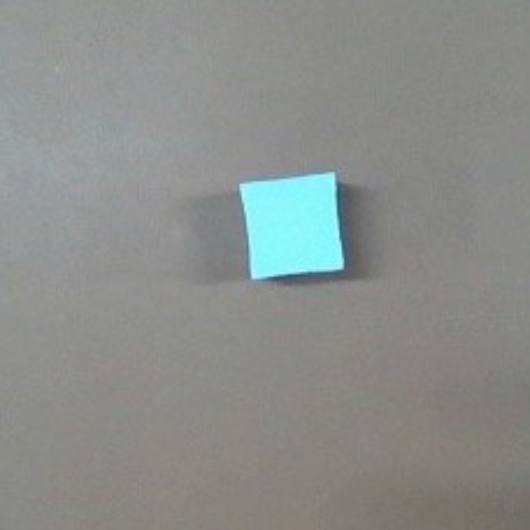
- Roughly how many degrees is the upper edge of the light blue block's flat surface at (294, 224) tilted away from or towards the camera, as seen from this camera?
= 2 degrees away from the camera
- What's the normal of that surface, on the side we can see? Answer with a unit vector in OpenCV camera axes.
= [-0.02, 0.01, -1.00]
